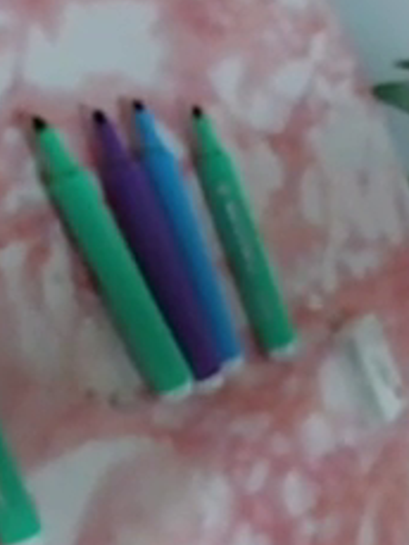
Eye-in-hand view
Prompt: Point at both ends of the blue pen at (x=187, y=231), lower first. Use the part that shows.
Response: (x=236, y=361) and (x=136, y=101)

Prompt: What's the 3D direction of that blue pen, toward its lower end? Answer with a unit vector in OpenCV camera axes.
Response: x=0.36, y=0.93, z=0.02

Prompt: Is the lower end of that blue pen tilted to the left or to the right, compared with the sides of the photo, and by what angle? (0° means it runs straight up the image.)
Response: to the right by 21°

